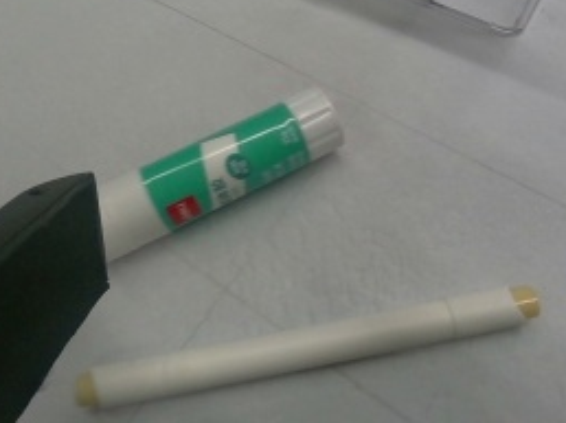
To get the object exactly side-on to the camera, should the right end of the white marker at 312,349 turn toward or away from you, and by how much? Turn it away from me by 2°.
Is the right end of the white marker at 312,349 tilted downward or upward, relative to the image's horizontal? Upward.
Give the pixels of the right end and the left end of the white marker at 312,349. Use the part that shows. 540,301 and 75,395
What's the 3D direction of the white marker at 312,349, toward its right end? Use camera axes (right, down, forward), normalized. [0.98, -0.19, -0.03]
